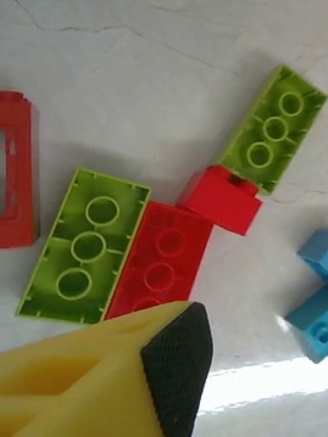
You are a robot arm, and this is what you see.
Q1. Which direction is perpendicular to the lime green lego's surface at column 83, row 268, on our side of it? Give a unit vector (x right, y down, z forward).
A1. (0.06, 0.01, -1.00)

